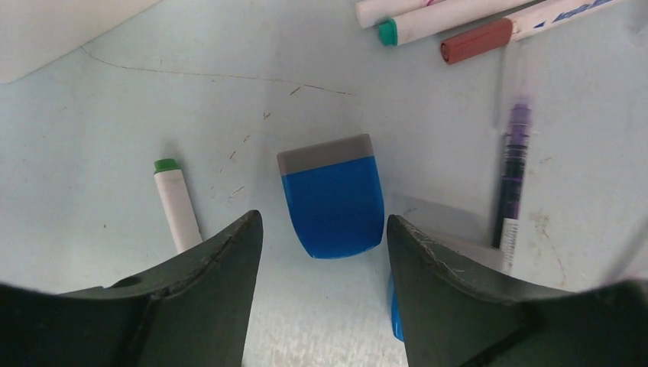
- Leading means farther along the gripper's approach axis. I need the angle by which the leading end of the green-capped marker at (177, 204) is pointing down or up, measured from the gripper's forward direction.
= up by 41 deg
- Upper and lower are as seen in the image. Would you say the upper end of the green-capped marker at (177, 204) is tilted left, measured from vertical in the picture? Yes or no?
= yes
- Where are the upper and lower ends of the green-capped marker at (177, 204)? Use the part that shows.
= (164, 158) and (190, 249)
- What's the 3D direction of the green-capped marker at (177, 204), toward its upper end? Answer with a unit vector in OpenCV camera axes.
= [-0.27, -0.96, -0.02]
